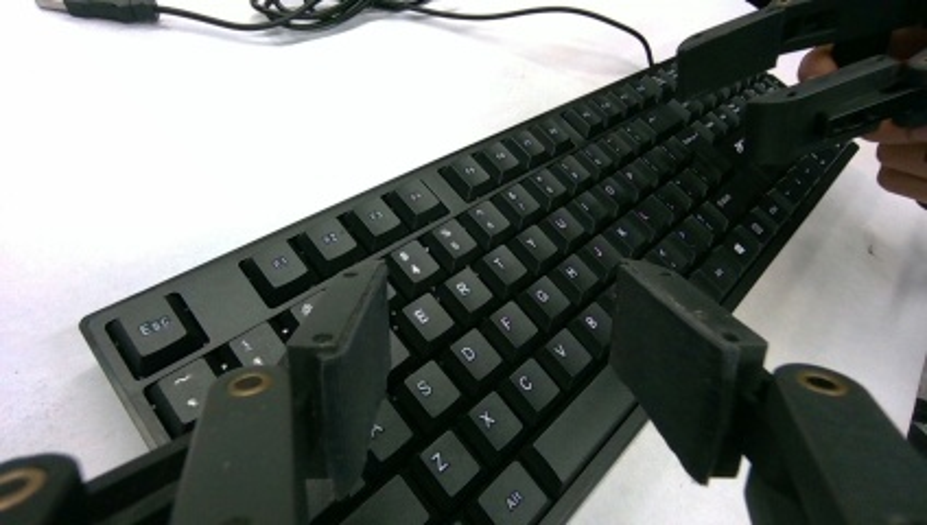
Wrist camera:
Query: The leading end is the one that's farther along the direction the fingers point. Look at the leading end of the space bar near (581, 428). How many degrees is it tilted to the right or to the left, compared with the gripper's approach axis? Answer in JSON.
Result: {"direction": "right", "degrees": 47}
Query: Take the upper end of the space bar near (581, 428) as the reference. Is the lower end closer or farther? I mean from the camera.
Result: closer
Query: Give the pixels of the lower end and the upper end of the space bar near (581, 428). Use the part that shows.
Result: (537, 478) and (625, 380)
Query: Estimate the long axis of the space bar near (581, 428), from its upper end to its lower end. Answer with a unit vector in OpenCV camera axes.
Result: x=-0.70, y=0.43, z=-0.56
